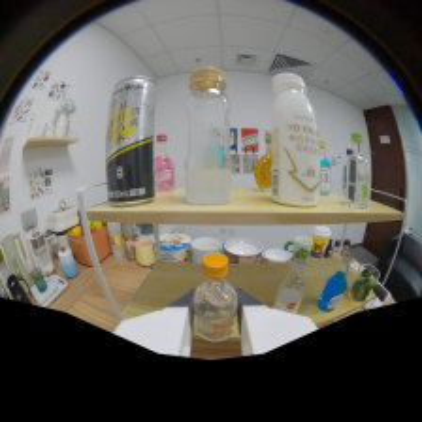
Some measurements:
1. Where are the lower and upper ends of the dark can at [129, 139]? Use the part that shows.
[130, 204] and [138, 76]
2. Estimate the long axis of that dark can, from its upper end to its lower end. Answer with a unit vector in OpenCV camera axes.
(-0.01, 0.97, 0.23)
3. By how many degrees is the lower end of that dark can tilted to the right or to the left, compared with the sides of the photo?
Left by 4 deg
